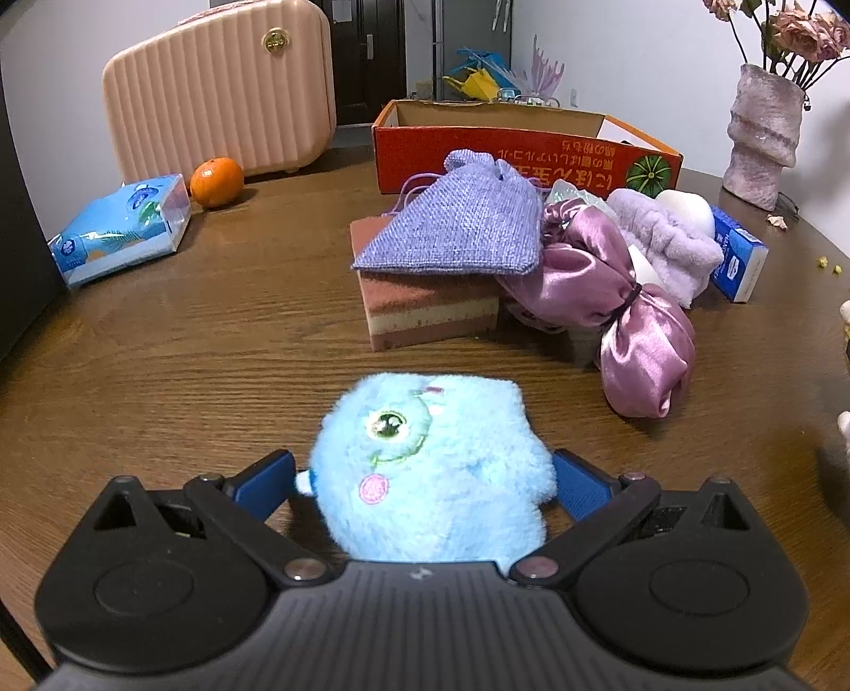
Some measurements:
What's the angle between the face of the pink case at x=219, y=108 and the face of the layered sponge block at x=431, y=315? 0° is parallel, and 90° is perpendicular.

7°.

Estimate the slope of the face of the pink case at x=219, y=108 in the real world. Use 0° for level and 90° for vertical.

90°.

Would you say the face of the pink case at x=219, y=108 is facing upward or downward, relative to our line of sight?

Down.

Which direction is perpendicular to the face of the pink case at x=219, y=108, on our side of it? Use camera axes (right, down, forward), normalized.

(0.10, 0.67, -0.73)

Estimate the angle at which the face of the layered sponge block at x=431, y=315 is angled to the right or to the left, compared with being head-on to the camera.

16° right.

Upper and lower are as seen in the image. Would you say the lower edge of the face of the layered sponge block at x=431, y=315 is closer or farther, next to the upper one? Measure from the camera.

Farther.

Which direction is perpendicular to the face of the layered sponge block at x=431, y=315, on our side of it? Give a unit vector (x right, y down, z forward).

(0.21, 0.64, -0.74)

